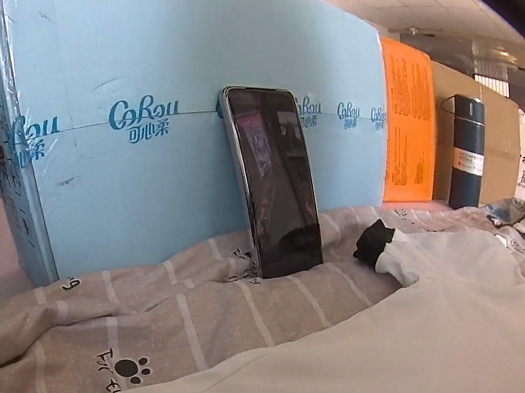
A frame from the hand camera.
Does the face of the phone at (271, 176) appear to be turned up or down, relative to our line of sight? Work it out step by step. Normal (right, down, forward): (0.63, -0.08, -0.77)
Result: up
